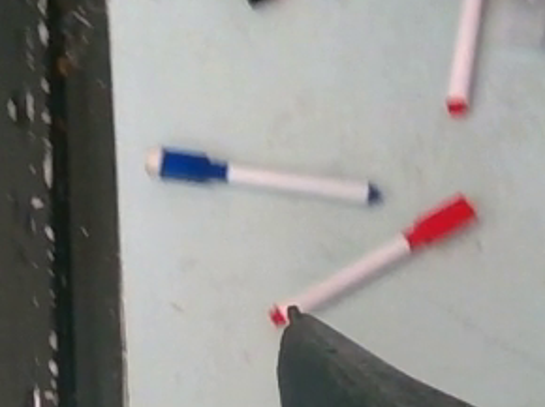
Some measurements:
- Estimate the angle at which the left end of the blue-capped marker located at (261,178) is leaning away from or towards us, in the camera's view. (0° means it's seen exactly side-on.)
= 3 degrees towards
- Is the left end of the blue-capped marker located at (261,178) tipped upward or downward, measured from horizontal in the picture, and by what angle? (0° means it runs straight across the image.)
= 9 degrees up
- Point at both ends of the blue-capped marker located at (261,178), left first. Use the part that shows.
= (147,160) and (381,196)
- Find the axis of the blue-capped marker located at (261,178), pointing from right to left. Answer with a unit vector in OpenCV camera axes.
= [-0.98, -0.16, -0.07]
